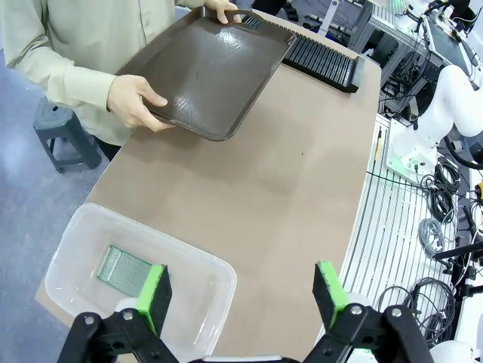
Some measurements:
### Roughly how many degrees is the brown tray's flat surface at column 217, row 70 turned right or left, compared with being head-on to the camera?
2° right

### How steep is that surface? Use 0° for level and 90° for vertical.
3°

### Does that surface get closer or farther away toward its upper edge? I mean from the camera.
farther away

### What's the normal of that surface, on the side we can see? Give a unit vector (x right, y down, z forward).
x=0.09, y=-0.43, z=-0.90

